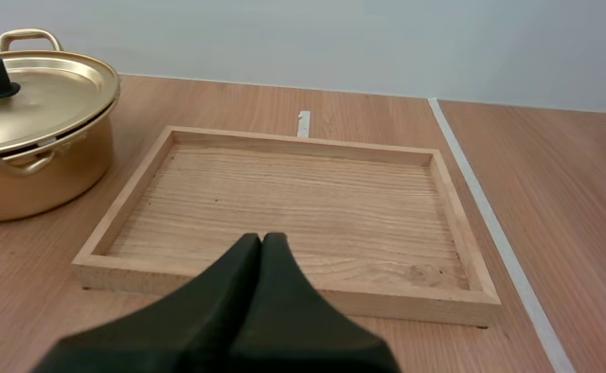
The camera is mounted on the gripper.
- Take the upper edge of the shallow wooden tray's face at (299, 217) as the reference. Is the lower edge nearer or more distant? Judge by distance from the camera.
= Nearer
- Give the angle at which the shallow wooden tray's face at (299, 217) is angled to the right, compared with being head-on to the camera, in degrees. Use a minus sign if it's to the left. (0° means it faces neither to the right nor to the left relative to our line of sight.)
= 4
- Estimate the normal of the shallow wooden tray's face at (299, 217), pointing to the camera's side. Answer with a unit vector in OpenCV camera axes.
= x=0.06, y=-0.74, z=-0.67
